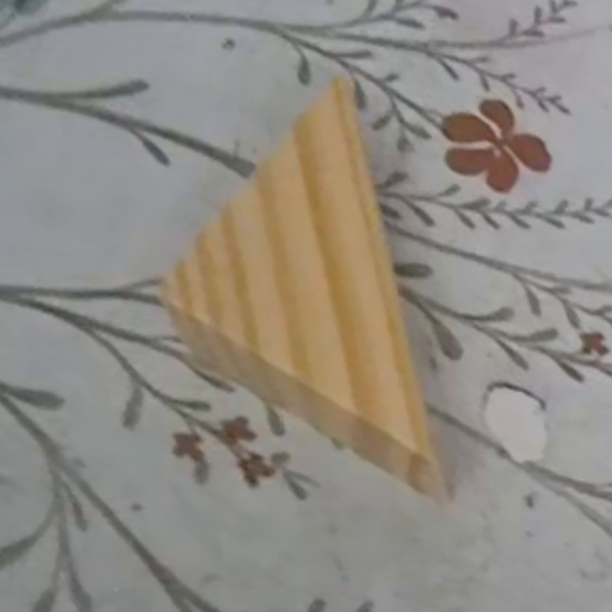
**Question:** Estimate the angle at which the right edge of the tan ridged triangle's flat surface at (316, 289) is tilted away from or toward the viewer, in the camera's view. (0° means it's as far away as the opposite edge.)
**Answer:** 13 degrees toward.

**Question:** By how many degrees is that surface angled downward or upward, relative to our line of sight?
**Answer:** 32 degrees up.

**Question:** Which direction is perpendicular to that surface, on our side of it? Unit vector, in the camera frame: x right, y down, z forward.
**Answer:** (-0.20, -0.52, -0.83)

